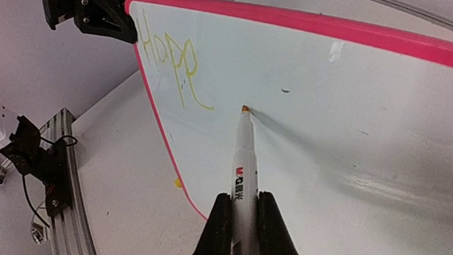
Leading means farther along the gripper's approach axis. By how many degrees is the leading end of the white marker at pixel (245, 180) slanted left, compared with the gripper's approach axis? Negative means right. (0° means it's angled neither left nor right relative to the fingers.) 0
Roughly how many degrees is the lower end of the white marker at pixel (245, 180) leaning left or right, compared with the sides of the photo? 0°.
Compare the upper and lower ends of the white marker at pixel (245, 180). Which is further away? Upper.
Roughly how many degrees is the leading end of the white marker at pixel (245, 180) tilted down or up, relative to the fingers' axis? Down by 3°.
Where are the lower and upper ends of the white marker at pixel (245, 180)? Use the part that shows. (245, 254) and (245, 106)
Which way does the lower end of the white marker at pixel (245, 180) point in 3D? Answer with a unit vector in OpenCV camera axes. [-0.06, 0.59, -0.80]
